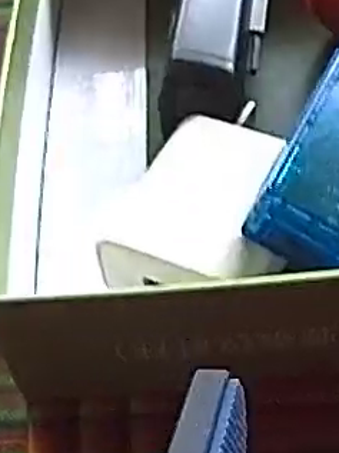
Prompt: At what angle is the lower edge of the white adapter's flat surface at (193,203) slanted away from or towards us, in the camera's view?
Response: Towards us by 42°.

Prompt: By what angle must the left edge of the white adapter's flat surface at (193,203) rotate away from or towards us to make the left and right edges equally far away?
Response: Turn it towards us by 6°.

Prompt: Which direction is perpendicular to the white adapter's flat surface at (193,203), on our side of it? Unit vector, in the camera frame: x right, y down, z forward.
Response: x=-0.10, y=-0.65, z=-0.76

